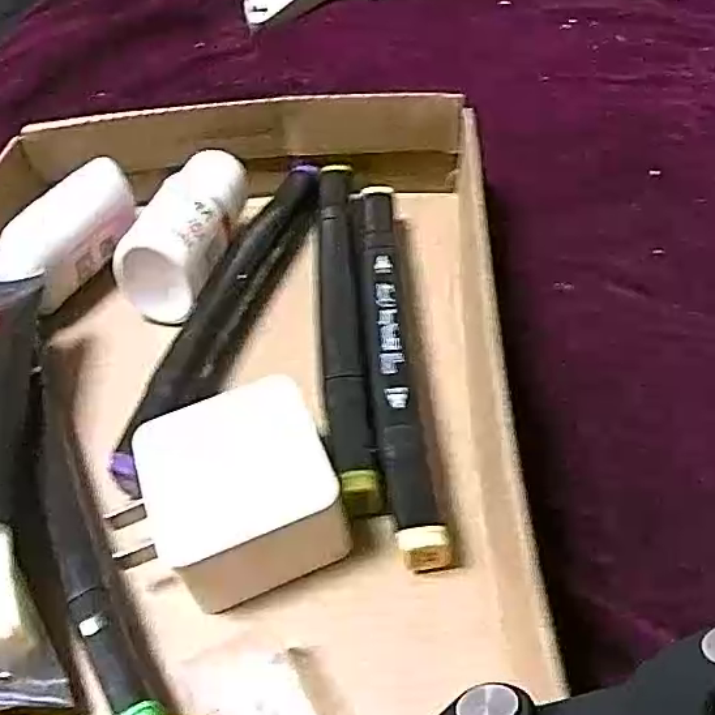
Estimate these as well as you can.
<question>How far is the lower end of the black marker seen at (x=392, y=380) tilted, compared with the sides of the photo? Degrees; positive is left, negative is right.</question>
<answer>-8</answer>
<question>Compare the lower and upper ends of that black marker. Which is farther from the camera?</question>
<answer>the upper end</answer>
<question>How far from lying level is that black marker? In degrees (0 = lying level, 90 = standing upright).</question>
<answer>1 degree</answer>
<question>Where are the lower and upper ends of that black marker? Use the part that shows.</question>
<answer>(x=427, y=571) and (x=376, y=187)</answer>
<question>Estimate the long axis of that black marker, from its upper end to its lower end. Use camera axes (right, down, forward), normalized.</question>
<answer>x=0.06, y=0.73, z=-0.68</answer>
